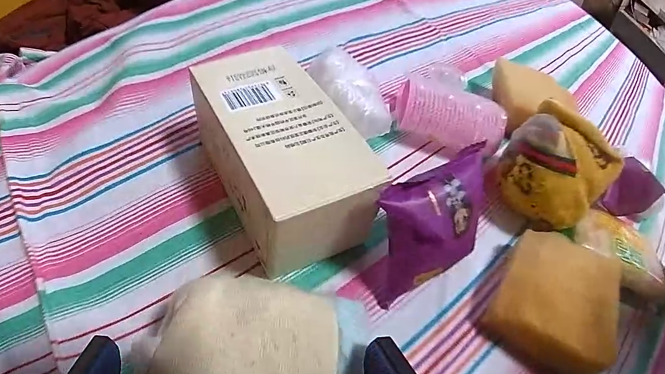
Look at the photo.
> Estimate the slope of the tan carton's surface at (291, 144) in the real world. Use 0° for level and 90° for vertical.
0 degrees
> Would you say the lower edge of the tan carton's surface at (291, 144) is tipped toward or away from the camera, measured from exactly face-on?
Toward
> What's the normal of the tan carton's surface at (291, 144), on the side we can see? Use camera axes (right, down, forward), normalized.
(0.18, -0.60, -0.78)
